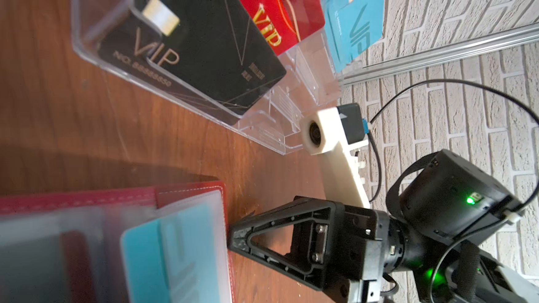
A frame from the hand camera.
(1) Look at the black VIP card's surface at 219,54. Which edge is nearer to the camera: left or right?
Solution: left
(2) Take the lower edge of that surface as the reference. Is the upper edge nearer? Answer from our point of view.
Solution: yes
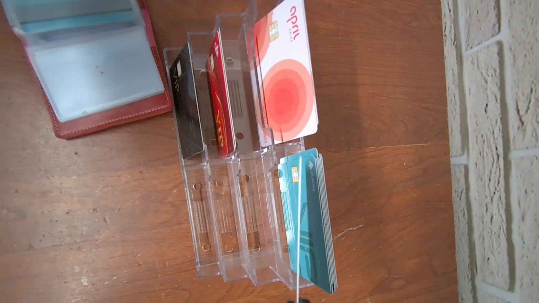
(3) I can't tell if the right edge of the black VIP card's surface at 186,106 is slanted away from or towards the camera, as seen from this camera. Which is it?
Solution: towards
